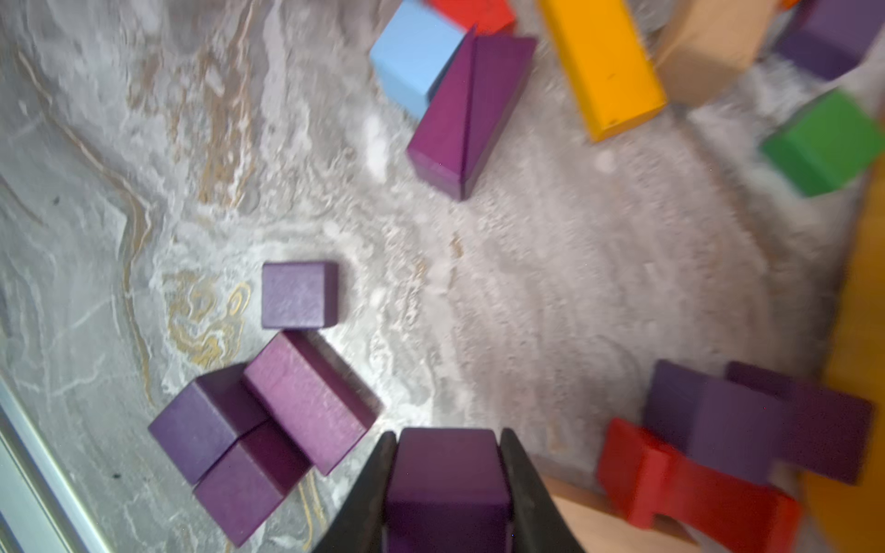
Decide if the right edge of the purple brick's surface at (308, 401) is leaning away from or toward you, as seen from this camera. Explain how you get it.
Normal (right, down, forward): [-0.08, -0.02, -1.00]
Result: Toward.

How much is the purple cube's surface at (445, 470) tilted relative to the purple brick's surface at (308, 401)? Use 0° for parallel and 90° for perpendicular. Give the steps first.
Normal (right, down, forward): [0.00, -0.99, -0.13]
Other normal: [-0.08, -0.02, -1.00]
Result: 81 degrees.

